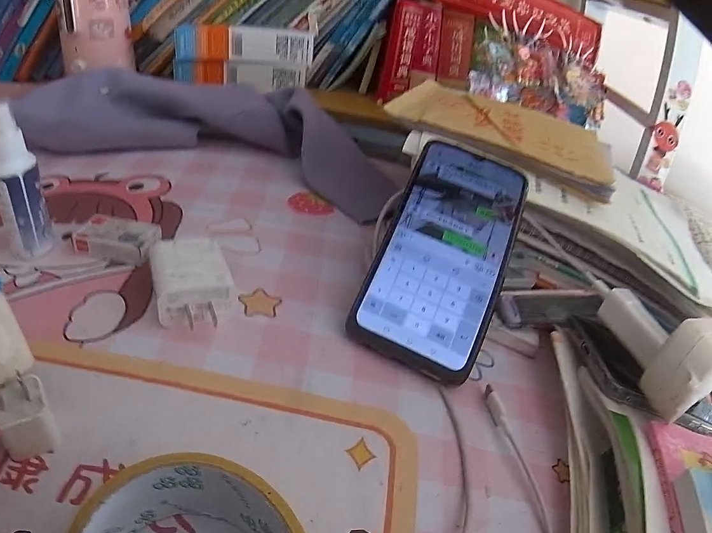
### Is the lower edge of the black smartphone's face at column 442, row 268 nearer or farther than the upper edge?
Nearer.

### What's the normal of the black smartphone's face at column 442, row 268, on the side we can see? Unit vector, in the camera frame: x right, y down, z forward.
x=-0.05, y=-0.47, z=-0.88

